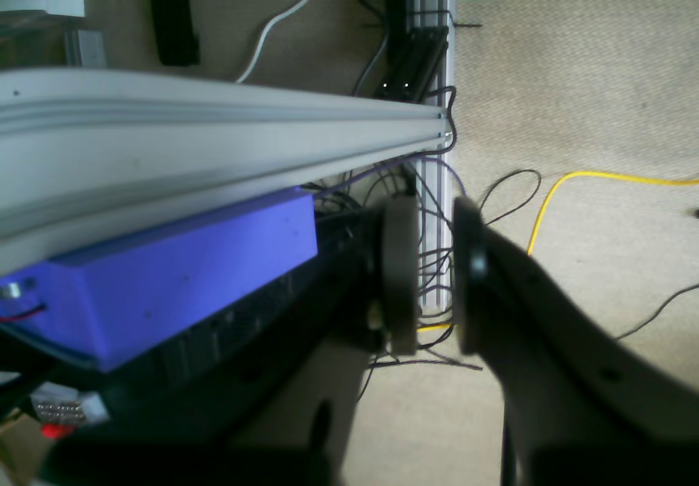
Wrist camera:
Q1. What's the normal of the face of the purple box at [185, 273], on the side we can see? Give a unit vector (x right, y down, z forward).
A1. [0.86, 0.09, -0.50]

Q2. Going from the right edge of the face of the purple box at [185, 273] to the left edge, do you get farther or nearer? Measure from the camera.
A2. nearer

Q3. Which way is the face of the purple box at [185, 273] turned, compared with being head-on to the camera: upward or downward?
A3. down

